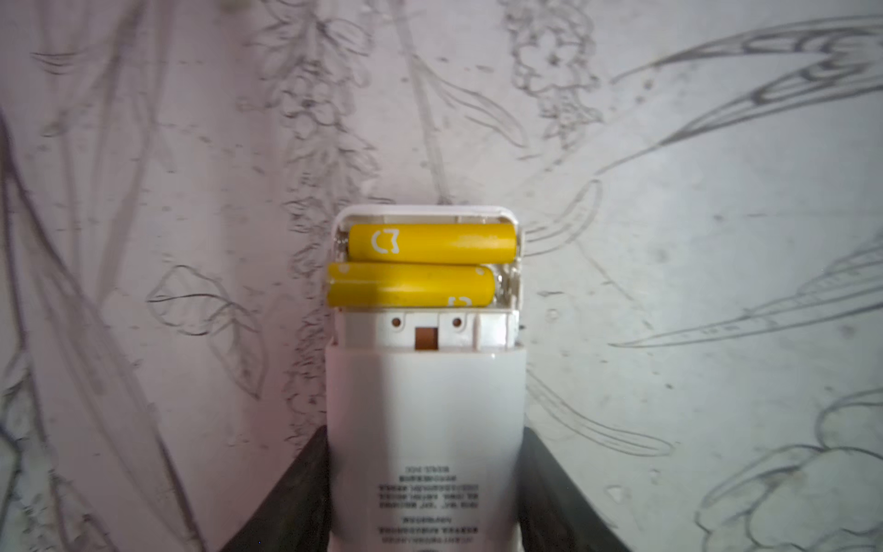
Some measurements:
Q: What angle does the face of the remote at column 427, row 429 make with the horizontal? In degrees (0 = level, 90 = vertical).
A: 14 degrees
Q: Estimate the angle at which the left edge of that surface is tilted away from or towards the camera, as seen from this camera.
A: 3 degrees towards
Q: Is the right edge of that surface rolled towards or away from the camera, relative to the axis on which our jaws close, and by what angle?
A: 1 degree away
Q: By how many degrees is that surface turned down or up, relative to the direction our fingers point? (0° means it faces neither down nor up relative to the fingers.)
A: 24 degrees up
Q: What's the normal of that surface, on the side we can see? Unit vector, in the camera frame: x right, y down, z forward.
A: x=0.09, y=0.06, z=-0.99
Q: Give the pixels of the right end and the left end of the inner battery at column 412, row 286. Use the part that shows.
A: column 496, row 286 and column 327, row 286
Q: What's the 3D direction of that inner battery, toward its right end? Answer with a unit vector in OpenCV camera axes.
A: x=0.99, y=0.00, z=0.13
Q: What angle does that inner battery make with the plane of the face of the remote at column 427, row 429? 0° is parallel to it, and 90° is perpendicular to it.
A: 2 degrees
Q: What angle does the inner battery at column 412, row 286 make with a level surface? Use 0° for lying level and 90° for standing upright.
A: 15 degrees
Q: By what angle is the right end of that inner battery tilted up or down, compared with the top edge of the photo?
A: 0 degrees
